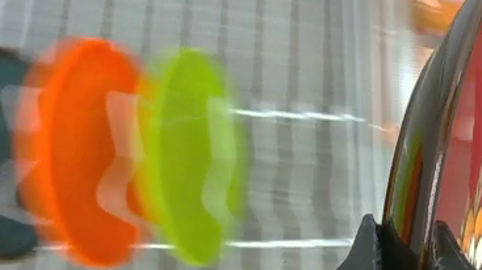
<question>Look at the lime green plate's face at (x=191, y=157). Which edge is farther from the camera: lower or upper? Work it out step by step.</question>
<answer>Normal (right, down, forward): [0.94, -0.08, -0.34]
Result: the upper edge</answer>
